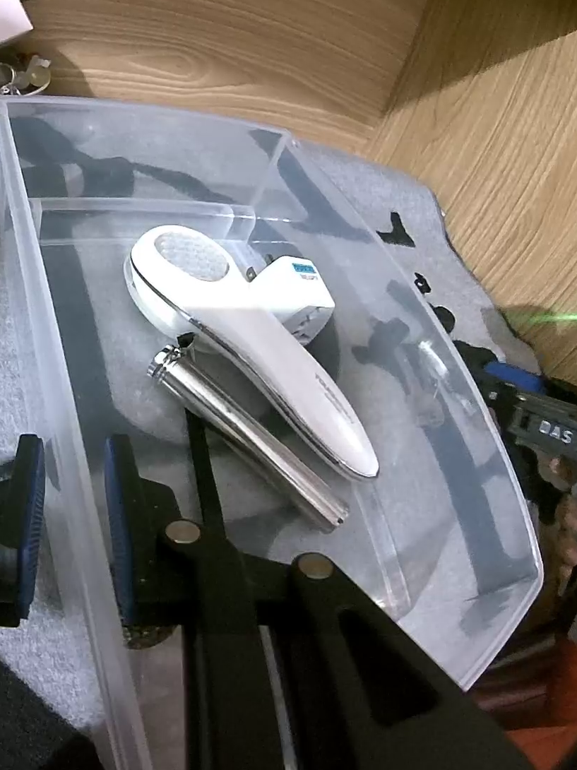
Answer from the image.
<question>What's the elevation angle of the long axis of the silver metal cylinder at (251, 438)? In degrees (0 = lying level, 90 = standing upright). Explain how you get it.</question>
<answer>Ends: right (342, 523); left (156, 354)
Axis, left to right (right, down, forward): x=0.75, y=0.65, z=0.13
Up: x=0.52, y=-0.50, z=-0.69
Result: 2 deg</answer>
